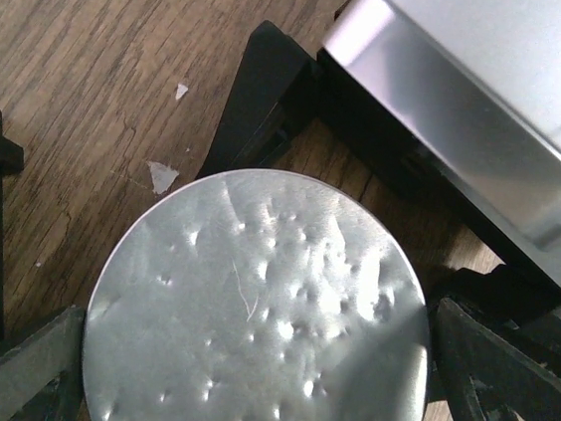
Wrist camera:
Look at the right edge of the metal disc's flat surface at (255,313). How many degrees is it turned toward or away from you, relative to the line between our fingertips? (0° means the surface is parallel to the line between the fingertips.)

Away from me by 7 deg

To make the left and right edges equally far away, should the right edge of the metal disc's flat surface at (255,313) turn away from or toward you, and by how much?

Turn it toward me by 6 deg

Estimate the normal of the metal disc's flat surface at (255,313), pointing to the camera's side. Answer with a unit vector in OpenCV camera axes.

[0.16, -0.32, -0.93]

